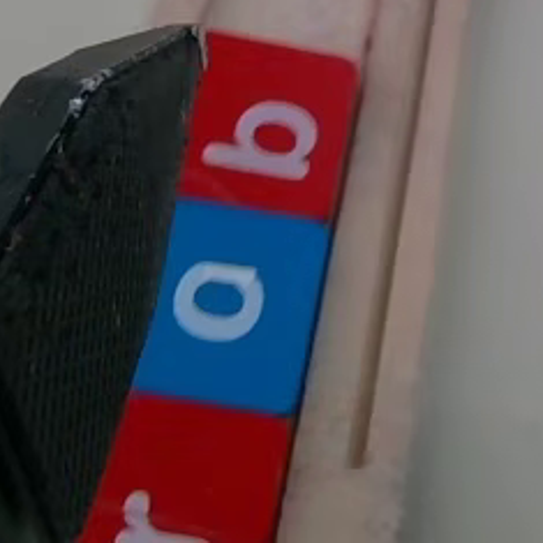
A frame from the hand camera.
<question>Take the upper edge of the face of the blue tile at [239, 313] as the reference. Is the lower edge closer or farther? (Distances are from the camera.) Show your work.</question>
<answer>Normal (right, down, forward): x=0.00, y=-0.21, z=-0.98
Result: closer</answer>
